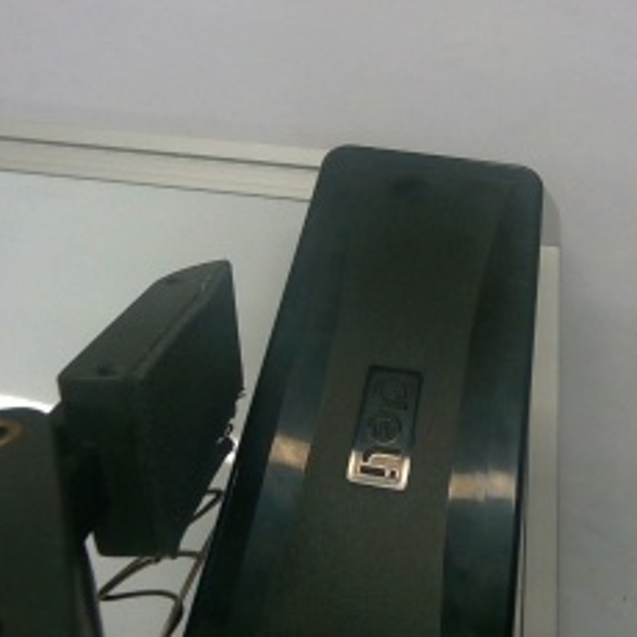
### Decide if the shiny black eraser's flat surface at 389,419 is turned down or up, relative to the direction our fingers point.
Up.

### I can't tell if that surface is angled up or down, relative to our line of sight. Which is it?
Up.

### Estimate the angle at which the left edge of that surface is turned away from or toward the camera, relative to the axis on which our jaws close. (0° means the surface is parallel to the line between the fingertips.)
1° toward.

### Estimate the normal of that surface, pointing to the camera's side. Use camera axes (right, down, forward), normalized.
[-0.10, -0.44, -0.89]

